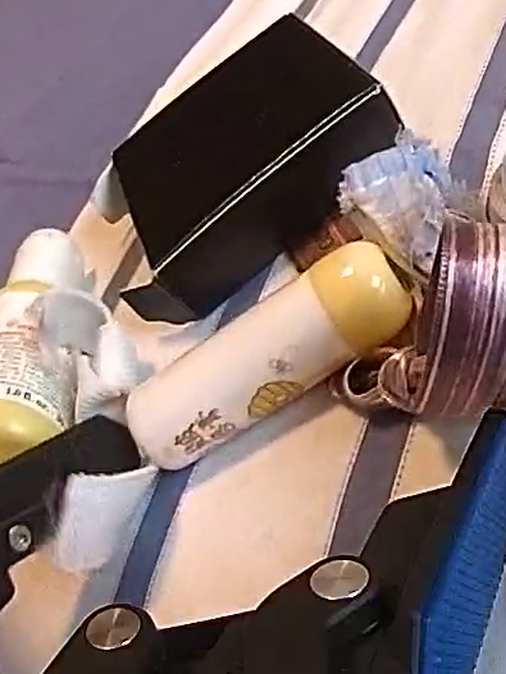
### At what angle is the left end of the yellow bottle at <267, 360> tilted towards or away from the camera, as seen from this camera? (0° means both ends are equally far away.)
21 deg away from the camera

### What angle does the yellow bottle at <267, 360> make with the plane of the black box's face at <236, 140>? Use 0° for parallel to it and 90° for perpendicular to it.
2 deg

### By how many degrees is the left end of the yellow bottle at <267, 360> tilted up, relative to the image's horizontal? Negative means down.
-33

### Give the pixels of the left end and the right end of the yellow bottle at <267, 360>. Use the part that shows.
<139, 446> and <398, 276>

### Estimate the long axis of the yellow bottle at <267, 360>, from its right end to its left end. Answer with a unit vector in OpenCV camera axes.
(-0.79, 0.51, 0.34)

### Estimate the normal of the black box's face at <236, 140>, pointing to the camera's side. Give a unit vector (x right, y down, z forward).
(-0.57, -0.52, -0.64)

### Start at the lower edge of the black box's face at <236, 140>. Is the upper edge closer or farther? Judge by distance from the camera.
farther

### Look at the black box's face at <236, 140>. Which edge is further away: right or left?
the left edge

